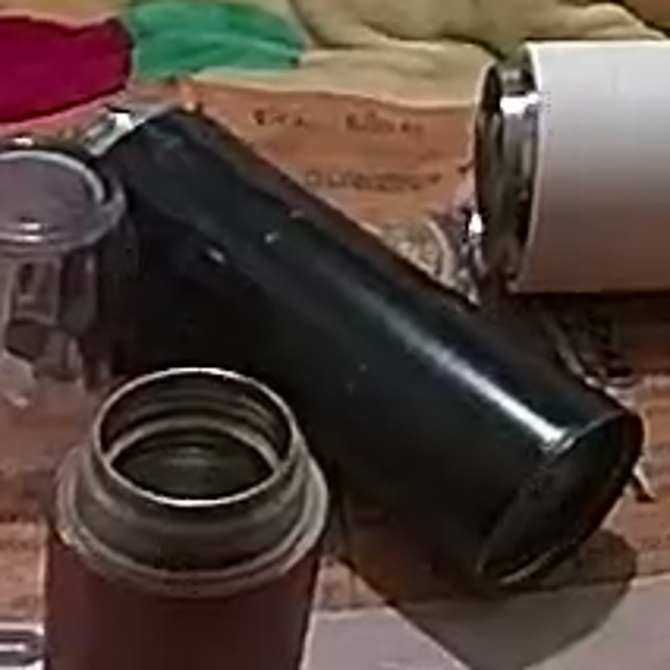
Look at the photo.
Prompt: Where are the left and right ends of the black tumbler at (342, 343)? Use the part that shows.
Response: (105, 133) and (583, 542)

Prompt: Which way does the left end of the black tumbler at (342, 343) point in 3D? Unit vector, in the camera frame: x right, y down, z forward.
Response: [-0.64, -0.58, 0.51]

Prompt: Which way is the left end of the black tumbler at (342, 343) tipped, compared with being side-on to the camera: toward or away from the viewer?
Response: Away.

